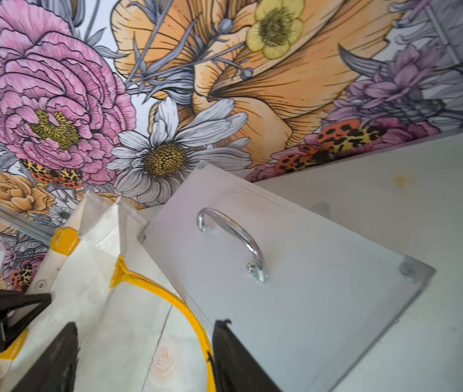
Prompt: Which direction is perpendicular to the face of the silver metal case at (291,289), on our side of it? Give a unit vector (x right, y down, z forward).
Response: (-0.30, -0.49, -0.82)

